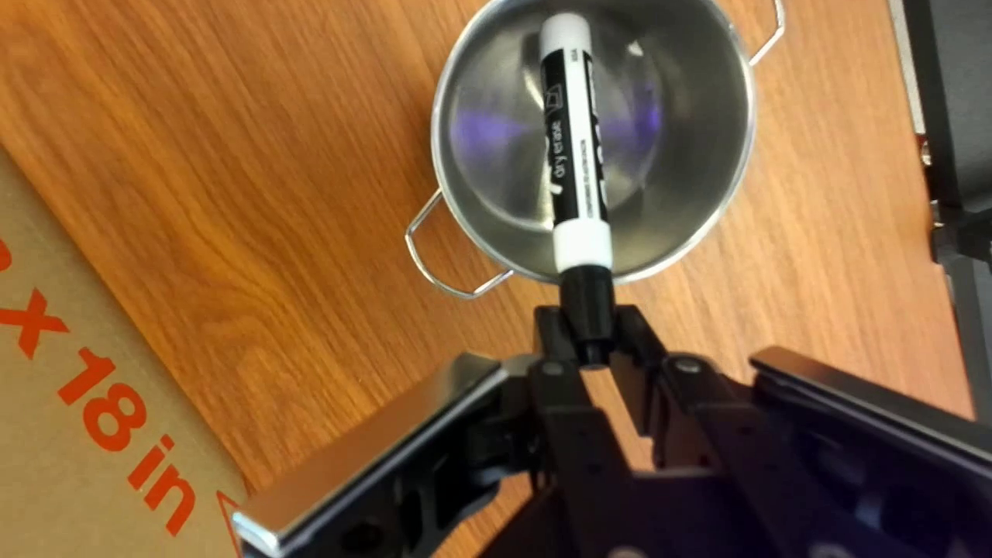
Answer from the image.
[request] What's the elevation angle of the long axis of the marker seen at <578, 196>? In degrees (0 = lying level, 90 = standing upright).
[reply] 34°
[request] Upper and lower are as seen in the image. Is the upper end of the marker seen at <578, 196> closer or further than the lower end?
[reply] further
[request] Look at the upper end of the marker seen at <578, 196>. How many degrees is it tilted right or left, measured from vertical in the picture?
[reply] left by 5°
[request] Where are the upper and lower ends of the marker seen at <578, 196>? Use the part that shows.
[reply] <562, 13> and <593, 364>
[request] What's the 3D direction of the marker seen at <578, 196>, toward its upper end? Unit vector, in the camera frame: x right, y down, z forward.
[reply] x=-0.04, y=-0.96, z=0.28
